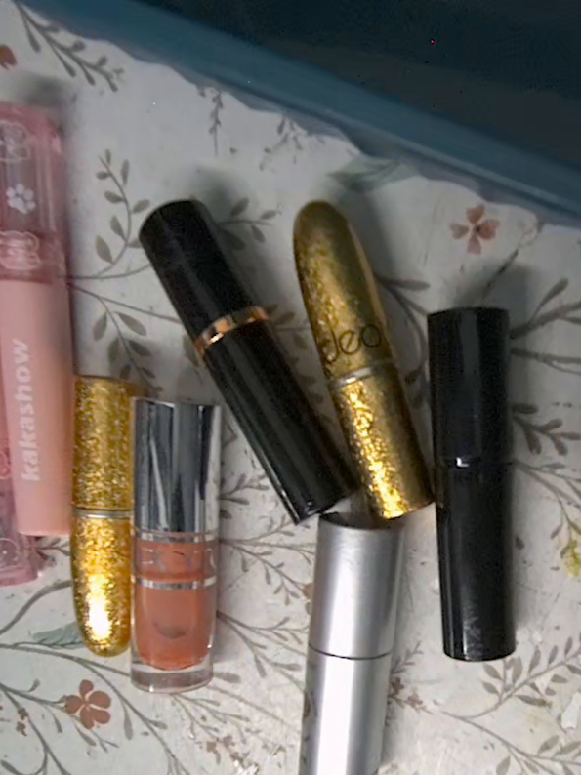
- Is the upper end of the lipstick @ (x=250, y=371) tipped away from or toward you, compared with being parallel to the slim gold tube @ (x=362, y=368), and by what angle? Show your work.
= Ends: upper (x=159, y=207); lower (x=327, y=509)
Axis, lower to upper (right, down, forward): [-0.48, -0.84, 0.25]
Other ends: upper (x=310, y=203); lower (x=407, y=513)
Other axis, lower to upper: [-0.30, -0.94, 0.17]
Result: 5 degrees away
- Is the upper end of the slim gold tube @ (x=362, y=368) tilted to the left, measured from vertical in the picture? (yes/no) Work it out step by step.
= Ends: upper (x=310, y=203); lower (x=407, y=513)
Result: Yes
